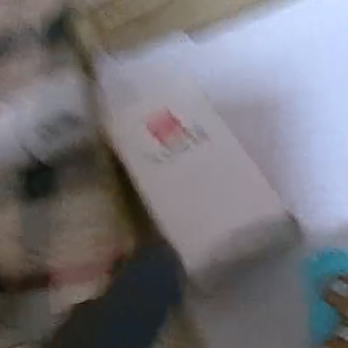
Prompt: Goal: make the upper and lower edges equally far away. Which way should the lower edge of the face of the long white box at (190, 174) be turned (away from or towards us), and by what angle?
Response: Turn it away from us by 32 degrees.

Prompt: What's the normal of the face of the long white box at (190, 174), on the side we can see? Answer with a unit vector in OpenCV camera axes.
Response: x=-0.22, y=-0.52, z=-0.82

